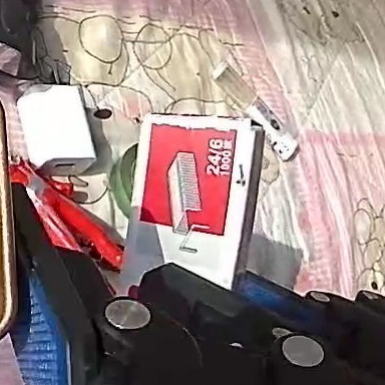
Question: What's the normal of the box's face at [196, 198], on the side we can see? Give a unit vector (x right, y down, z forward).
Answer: (-0.35, 0.05, -0.93)

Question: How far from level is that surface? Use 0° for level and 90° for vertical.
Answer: 67 deg.

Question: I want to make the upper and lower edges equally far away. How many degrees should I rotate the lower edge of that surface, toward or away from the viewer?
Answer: Turn it toward the viewer by 4 deg.

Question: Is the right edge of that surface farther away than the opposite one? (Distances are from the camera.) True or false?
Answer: False.

